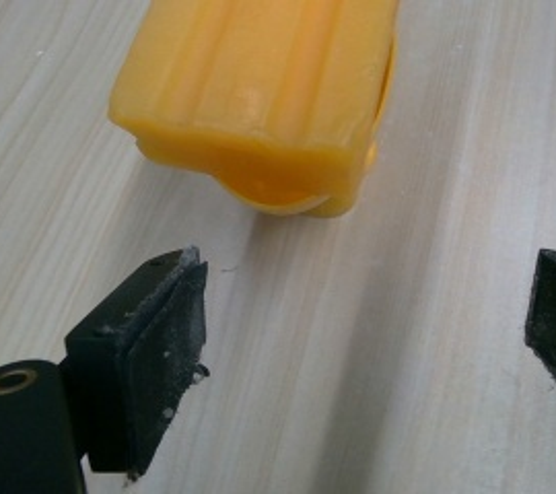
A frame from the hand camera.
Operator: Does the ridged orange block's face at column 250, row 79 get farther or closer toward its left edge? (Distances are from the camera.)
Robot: farther
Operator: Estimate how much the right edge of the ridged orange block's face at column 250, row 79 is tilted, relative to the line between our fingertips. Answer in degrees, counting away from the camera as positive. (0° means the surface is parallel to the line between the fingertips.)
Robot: -3
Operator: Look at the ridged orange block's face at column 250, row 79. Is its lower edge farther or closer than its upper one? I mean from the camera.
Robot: closer
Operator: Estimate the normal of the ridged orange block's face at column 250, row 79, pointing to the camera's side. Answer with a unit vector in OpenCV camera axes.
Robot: [-0.16, -0.32, -0.93]
